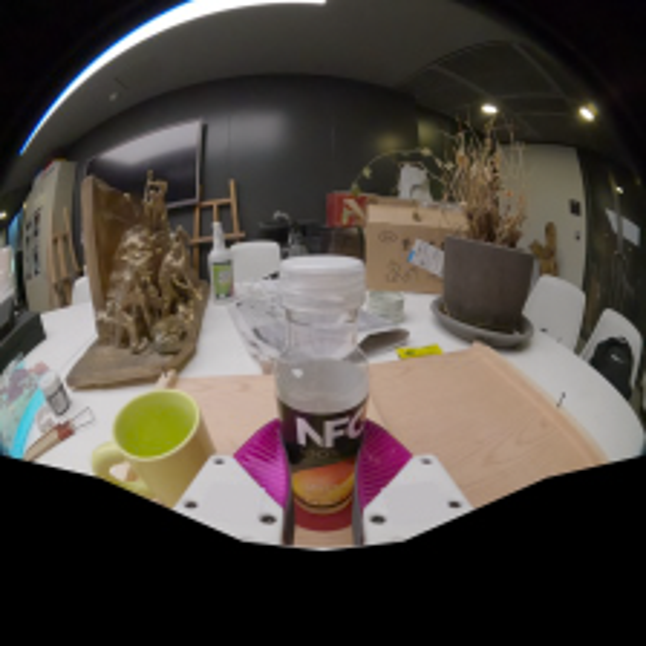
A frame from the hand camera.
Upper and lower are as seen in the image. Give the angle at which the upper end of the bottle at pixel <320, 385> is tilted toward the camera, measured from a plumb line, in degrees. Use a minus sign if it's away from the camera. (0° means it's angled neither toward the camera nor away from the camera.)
-9
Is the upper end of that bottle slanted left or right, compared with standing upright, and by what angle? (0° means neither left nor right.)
1 deg right
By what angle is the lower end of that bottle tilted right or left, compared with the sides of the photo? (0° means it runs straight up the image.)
1 deg left
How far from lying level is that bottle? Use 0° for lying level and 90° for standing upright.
81 deg
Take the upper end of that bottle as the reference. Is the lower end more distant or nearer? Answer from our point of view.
more distant
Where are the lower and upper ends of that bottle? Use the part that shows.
<319, 512> and <322, 255>
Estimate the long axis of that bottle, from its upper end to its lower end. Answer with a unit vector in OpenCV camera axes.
[-0.02, 0.97, 0.24]
